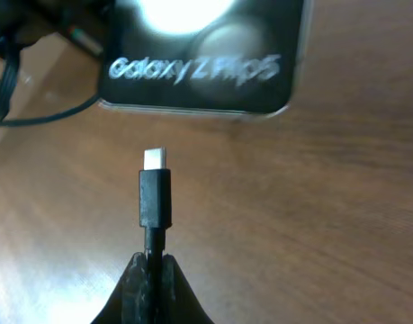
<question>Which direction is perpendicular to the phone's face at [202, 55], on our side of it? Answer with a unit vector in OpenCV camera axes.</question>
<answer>[-0.23, -0.11, -0.97]</answer>
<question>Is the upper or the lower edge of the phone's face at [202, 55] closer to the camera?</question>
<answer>Lower.</answer>
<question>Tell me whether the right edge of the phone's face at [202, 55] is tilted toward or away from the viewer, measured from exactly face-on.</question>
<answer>Toward.</answer>
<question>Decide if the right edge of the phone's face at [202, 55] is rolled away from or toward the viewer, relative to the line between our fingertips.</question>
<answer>Toward.</answer>
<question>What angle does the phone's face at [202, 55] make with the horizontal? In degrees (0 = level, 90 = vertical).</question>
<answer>29°.</answer>
